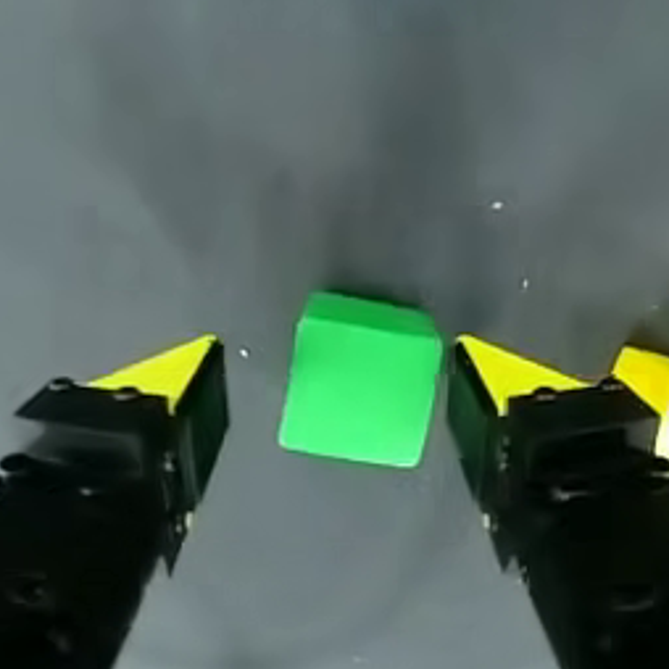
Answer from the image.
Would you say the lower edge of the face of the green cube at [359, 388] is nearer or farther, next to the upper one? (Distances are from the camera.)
Farther
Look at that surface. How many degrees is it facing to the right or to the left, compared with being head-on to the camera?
0 degrees
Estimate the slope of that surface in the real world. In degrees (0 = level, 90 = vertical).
1 degree
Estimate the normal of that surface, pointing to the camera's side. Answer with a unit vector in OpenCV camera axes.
x=-0.05, y=0.26, z=-0.96
